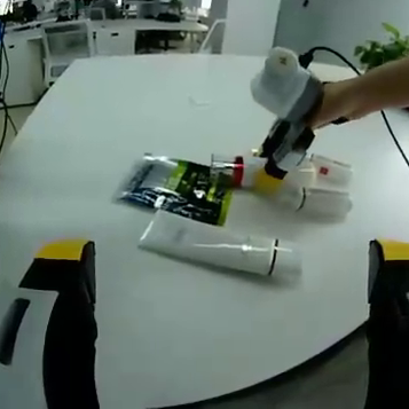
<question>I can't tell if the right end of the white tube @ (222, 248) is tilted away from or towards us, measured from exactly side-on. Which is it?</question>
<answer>towards us</answer>
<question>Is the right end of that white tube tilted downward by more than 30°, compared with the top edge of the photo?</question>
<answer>no</answer>
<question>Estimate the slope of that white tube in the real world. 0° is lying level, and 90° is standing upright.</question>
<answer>10°</answer>
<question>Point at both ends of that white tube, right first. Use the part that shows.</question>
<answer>(301, 263) and (144, 225)</answer>
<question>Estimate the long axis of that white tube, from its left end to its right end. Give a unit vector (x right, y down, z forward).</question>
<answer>x=0.91, y=0.20, z=-0.35</answer>
